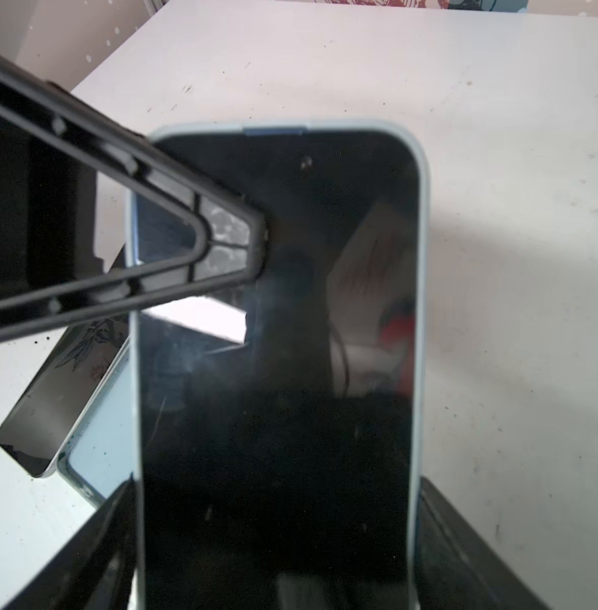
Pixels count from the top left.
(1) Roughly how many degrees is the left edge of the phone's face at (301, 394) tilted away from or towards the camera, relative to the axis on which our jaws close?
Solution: Away by 5 degrees
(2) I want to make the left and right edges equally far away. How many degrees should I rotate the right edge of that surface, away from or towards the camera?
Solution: 0 degrees
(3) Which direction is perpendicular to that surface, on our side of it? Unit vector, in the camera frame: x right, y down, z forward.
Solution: [-0.01, 0.04, -1.00]
